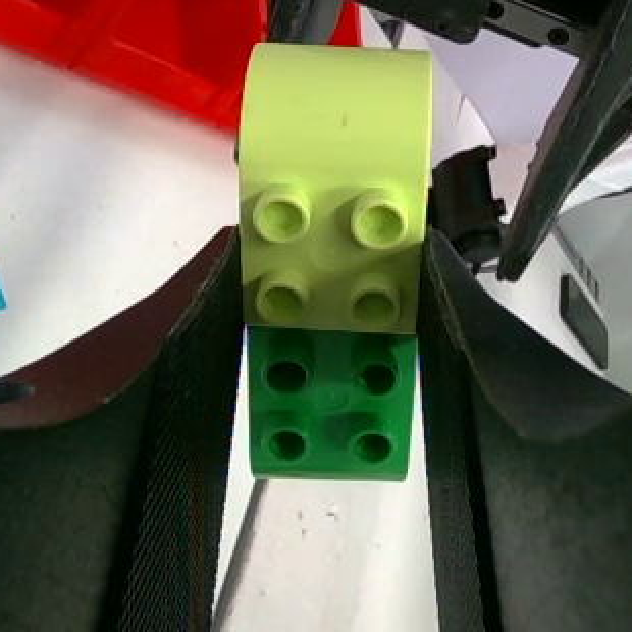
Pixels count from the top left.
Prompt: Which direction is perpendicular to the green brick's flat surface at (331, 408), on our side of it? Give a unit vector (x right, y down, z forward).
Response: [-0.02, 0.55, -0.83]

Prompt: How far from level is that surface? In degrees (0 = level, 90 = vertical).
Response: 67°

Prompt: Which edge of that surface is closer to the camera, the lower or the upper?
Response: Upper

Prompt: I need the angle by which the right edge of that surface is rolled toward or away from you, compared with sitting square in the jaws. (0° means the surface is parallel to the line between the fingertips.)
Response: 3° away

